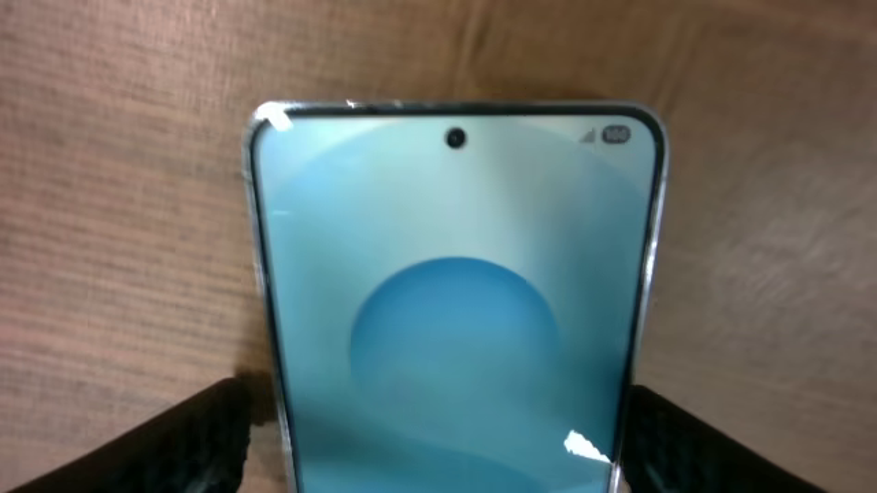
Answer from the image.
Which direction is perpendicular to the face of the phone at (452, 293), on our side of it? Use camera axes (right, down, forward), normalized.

[0.02, 0.27, -0.96]

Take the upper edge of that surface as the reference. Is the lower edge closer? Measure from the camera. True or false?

False

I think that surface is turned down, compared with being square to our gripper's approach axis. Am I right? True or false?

False

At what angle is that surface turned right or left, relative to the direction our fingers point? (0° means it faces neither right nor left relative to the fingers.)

1 degree right

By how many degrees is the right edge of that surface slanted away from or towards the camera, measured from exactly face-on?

3 degrees away

